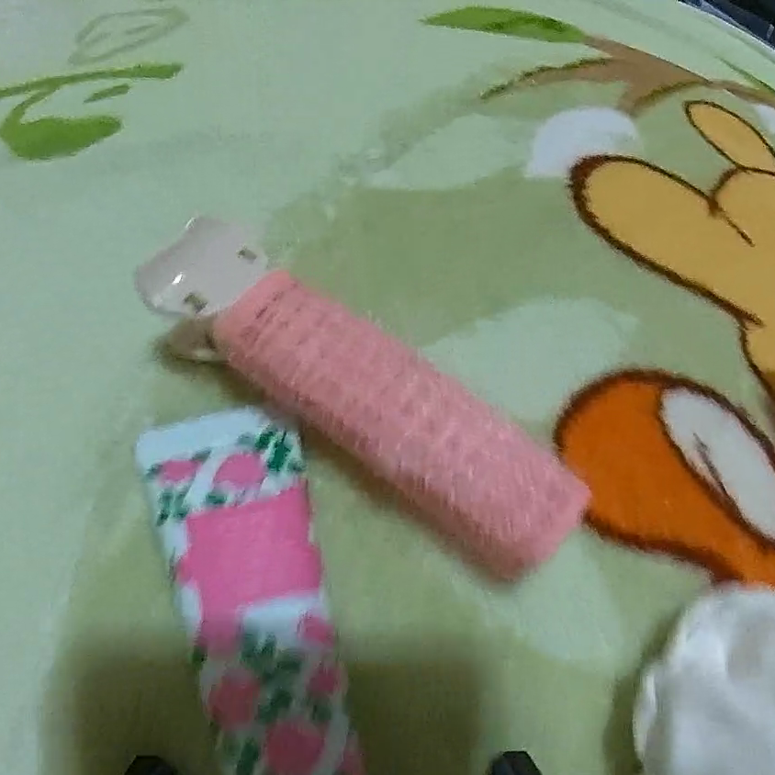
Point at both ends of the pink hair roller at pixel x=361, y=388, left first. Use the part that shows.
x=152, y=251 and x=556, y=549
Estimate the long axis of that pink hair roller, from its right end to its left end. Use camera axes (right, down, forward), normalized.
x=-0.78, y=-0.60, z=0.18
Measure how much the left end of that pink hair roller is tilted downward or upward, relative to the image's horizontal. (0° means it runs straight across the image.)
36 degrees up
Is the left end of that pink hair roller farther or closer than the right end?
farther
